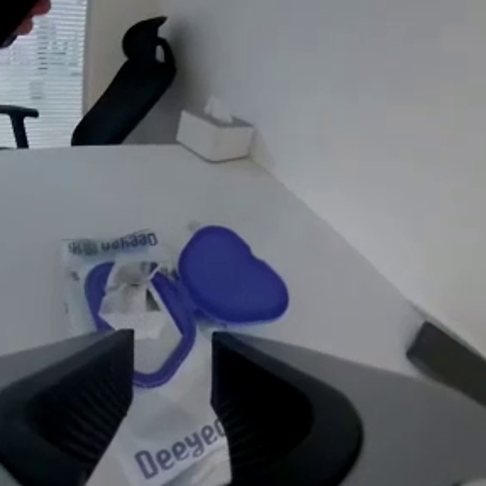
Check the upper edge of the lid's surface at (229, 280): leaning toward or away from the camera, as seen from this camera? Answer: Away from the camera.
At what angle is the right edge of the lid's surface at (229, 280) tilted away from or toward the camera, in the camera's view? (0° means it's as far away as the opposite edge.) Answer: Away from the camera by 6 deg.
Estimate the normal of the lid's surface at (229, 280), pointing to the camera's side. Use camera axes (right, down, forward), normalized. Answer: (0.11, -0.68, -0.73)
